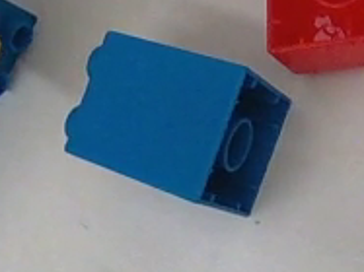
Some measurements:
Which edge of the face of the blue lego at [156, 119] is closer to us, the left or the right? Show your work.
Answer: Normal (right, down, forward): (-0.42, -0.20, -0.88)
Result: Right.
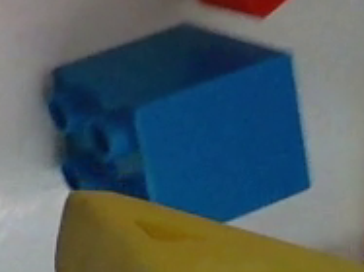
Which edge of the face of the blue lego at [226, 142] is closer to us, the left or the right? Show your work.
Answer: Normal (right, down, forward): (0.61, 0.28, -0.75)
Result: Left.
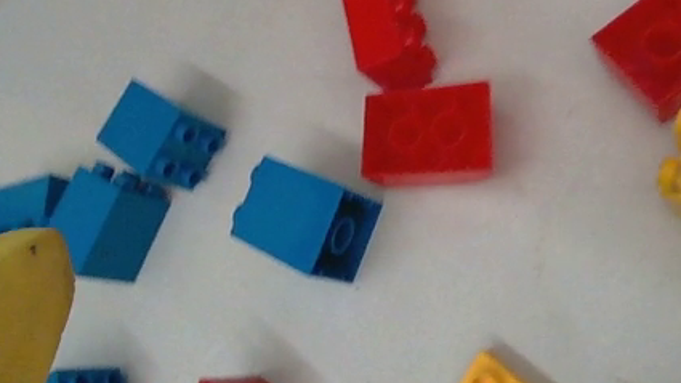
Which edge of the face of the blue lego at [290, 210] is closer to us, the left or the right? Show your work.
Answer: Normal (right, down, forward): (-0.48, -0.21, -0.85)
Result: Right.
